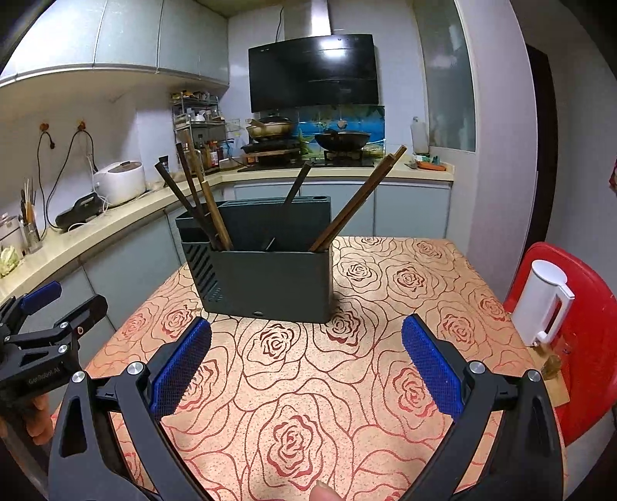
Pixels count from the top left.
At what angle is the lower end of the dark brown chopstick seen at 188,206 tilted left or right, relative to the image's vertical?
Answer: right by 38°
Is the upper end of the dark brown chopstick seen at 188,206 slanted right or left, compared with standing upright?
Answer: left
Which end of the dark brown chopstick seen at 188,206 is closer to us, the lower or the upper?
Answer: upper
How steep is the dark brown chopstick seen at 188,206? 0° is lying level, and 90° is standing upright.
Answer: 64°
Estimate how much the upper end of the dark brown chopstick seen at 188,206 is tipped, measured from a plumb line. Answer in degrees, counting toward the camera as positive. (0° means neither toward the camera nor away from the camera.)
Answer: 10
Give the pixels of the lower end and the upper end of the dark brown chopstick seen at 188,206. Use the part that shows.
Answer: 222,247 and 157,163
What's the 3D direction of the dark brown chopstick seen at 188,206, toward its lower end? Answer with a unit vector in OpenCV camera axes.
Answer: (0.34, 0.64, 0.69)
